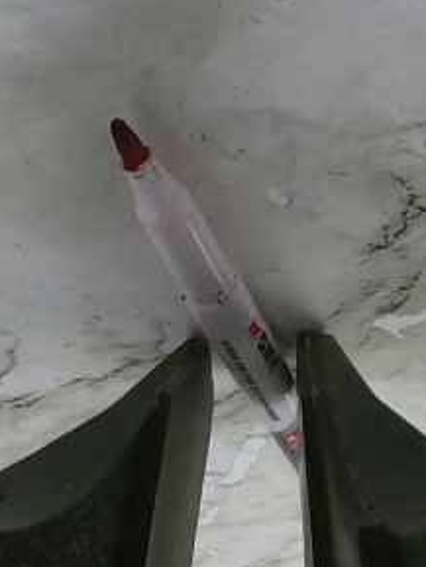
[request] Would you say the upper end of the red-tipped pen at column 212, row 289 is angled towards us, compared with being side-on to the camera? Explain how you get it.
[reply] Ends: upper column 111, row 120; lower column 313, row 457
Axis, lower to upper (right, down, forward): [-0.36, -0.61, -0.70]
Result: yes
